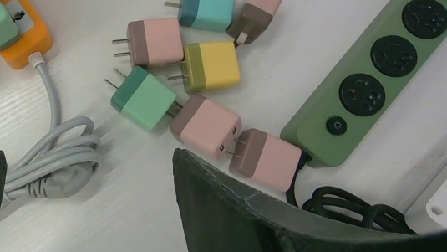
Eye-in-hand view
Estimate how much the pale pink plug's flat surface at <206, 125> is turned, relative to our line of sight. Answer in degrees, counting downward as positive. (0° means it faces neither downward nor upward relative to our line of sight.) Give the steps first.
Normal (right, down, forward): x=0.06, y=-0.33, z=-0.94
Result: -19
